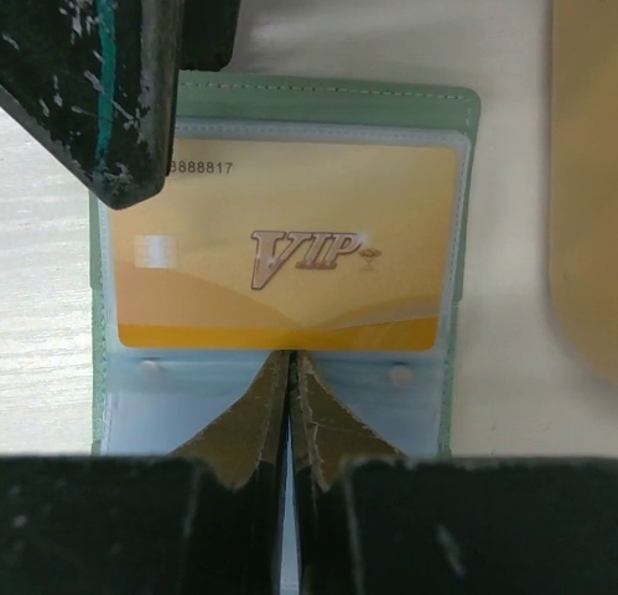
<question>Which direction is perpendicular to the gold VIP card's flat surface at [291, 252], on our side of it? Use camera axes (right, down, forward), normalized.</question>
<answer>[0.09, 0.22, -0.97]</answer>
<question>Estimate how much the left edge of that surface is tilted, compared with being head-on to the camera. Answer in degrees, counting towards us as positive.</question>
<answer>3</answer>
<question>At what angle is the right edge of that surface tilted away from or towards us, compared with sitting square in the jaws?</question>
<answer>away by 4 degrees</answer>
